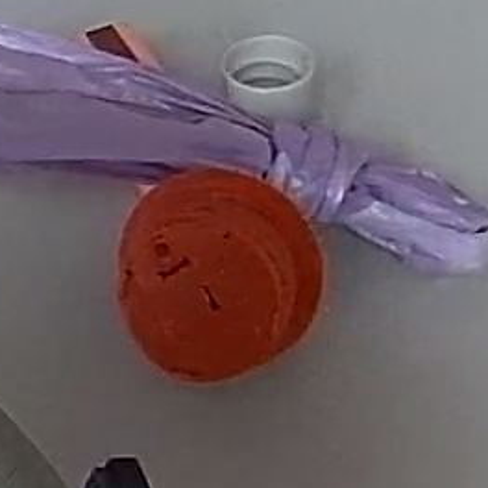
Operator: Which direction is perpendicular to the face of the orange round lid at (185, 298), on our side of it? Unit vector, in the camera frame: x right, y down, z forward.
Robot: [-0.13, 0.21, -0.97]
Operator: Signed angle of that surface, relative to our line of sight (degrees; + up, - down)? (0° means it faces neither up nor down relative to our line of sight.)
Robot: -15
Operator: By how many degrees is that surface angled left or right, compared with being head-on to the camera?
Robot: 11 degrees left
